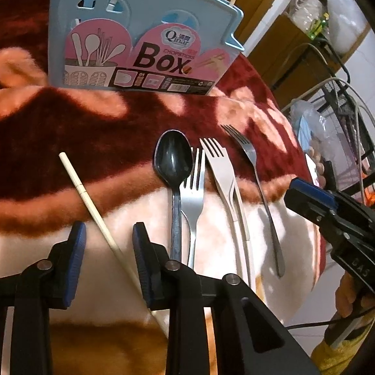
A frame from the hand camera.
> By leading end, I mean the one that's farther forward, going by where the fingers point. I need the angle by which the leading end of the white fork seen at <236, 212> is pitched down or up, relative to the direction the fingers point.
up by 60 degrees
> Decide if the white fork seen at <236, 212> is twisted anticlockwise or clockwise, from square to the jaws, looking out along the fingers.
anticlockwise
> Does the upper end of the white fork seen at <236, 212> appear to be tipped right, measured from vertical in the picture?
no
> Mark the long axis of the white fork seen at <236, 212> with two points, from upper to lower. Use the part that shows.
<208, 135> and <250, 293>
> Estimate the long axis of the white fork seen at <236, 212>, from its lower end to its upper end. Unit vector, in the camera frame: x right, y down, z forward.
x=-0.32, y=-0.95, z=0.08
